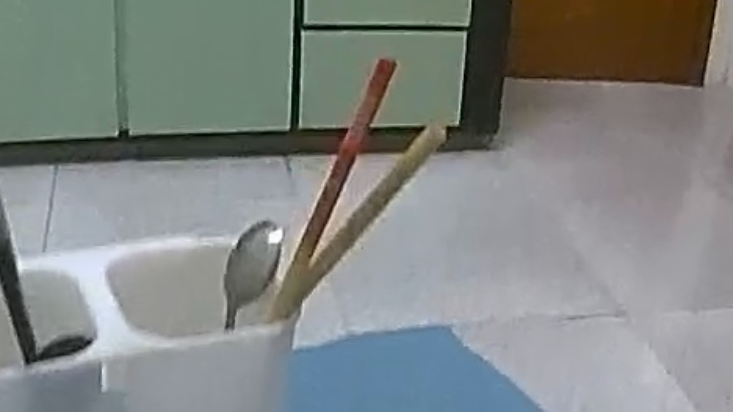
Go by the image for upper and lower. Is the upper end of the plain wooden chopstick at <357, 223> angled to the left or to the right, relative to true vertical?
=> right
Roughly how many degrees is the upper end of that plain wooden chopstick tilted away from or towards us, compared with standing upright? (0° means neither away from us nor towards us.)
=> 4° towards
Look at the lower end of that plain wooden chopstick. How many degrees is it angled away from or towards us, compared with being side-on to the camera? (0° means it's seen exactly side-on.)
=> 26° away
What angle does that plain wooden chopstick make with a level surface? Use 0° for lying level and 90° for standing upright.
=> 57°
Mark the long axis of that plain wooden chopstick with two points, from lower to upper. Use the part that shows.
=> <271, 319> and <442, 126>
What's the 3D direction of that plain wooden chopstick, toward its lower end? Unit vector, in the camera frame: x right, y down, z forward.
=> [-0.61, 0.68, 0.41]
